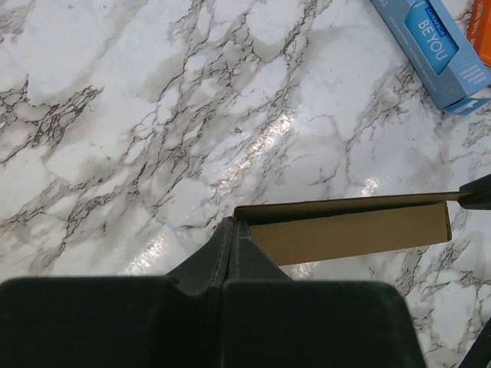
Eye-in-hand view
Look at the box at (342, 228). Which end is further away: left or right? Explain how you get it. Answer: Ends: right (474, 216); left (234, 237)
Axis, left to right (right, down, forward): [0.97, -0.04, 0.22]
Result: The right end.
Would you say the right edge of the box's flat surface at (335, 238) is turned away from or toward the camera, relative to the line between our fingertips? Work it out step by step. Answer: Normal (right, down, forward): [0.23, 0.00, -0.97]
Line between the fingertips: [1.00, 0.00, -0.01]
Result: Away from the camera.
